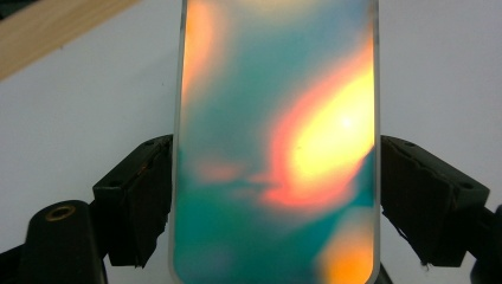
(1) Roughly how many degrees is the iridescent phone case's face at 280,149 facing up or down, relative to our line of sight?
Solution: Up by 2°
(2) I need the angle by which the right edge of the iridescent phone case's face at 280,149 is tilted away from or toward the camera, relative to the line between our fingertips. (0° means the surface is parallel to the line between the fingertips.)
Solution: 0°
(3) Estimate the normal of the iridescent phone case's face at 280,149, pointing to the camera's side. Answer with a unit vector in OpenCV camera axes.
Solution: x=0.00, y=-0.06, z=-1.00
